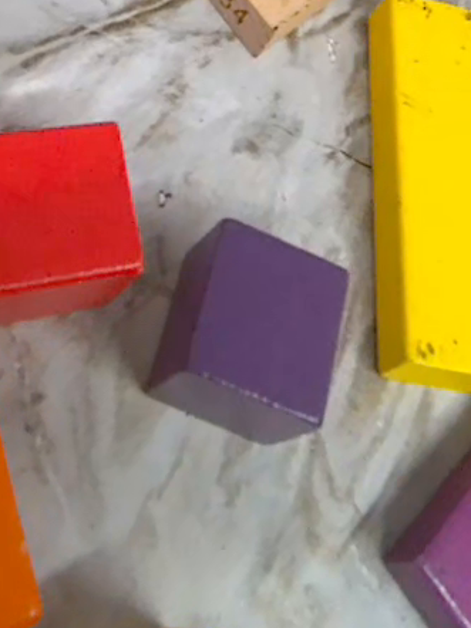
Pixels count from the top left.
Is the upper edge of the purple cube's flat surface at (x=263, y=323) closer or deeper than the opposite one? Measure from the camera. Deeper
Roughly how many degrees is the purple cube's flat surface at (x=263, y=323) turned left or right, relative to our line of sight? Right by 24 degrees
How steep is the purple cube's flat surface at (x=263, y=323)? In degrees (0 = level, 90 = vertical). 2 degrees
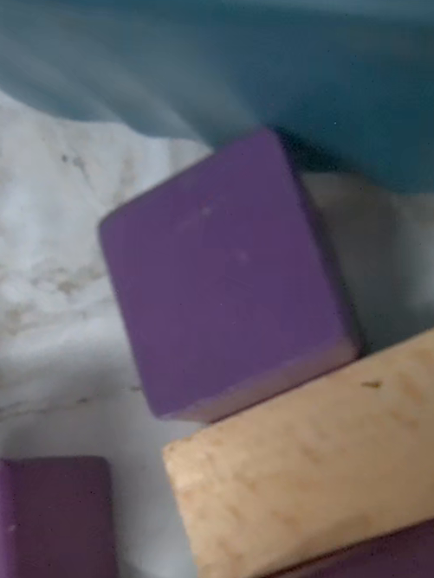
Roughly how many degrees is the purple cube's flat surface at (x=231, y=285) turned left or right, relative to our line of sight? Left by 20 degrees
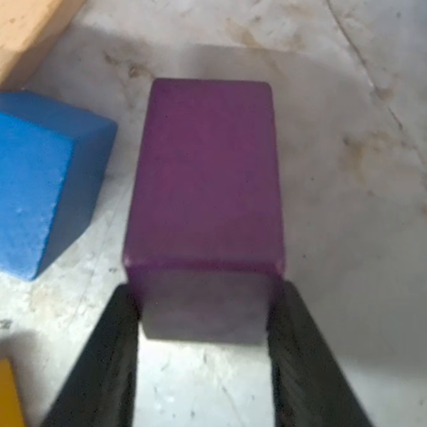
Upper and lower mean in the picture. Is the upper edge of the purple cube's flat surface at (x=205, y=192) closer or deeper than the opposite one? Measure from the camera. Deeper
